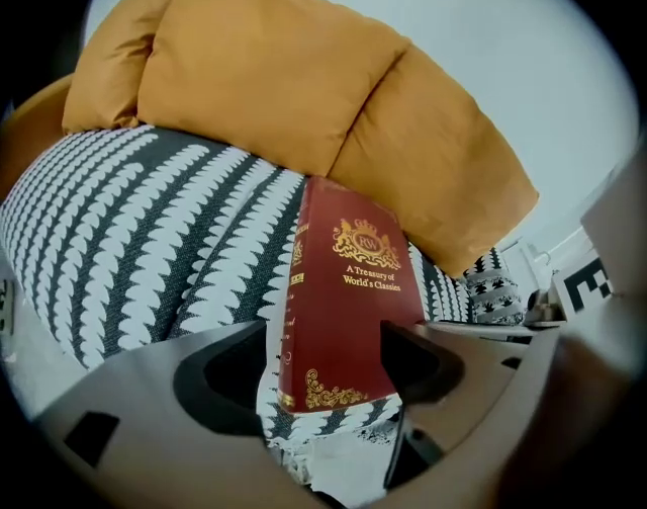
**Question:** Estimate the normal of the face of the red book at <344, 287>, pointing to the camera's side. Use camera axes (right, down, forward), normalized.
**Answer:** (0.39, -0.46, -0.80)

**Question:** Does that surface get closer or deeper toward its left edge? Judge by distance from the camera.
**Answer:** Closer

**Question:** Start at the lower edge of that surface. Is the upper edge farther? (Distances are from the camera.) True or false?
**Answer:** True

